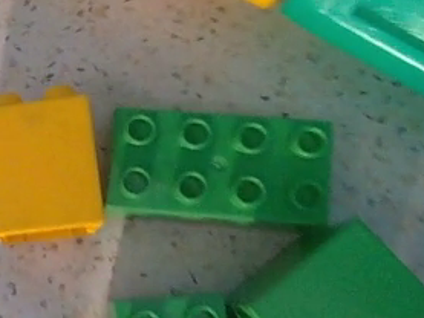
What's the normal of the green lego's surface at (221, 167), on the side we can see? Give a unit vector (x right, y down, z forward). [0.28, -0.22, -0.94]
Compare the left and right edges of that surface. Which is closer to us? the left edge
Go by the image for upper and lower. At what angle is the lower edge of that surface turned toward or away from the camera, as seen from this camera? 12 degrees toward the camera
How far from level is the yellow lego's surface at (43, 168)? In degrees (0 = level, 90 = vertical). 0 degrees
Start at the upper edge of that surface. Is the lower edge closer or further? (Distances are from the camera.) closer
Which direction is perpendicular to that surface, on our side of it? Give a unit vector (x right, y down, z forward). [0.26, -0.21, -0.94]
